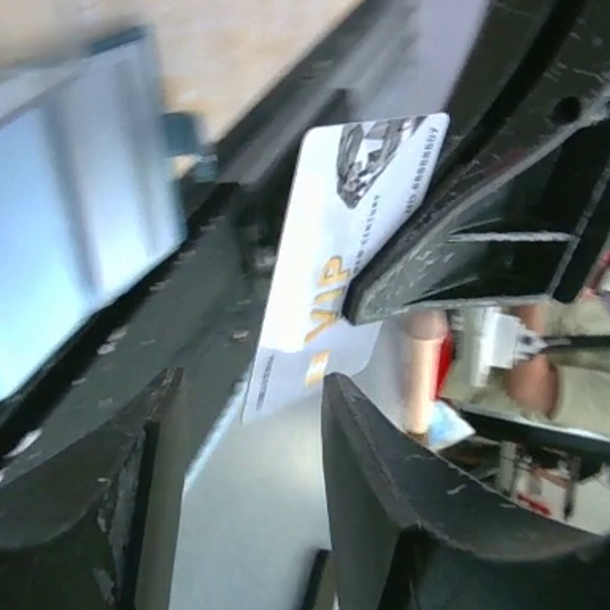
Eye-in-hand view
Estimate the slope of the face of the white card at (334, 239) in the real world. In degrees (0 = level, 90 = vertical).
29°
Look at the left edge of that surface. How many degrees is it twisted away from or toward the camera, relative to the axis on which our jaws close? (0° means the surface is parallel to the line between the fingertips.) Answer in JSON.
{"direction": "toward", "degrees": 37}
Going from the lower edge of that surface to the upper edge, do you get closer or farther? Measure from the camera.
closer
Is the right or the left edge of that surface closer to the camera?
the left edge
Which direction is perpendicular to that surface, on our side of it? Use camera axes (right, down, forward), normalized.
x=0.65, y=0.48, z=-0.59
